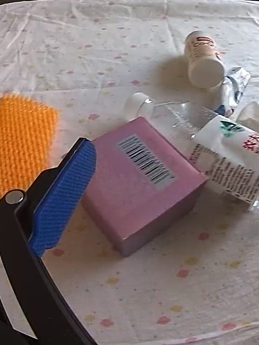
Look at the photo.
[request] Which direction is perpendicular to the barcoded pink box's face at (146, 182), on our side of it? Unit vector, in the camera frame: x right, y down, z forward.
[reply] x=-0.04, y=-0.52, z=-0.85
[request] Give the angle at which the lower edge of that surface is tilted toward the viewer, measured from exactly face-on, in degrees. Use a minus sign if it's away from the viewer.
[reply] 29
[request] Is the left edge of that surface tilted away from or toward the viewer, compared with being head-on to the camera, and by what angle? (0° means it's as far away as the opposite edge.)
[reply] 0°
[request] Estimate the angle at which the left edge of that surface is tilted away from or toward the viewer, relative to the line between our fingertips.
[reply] toward by 7°
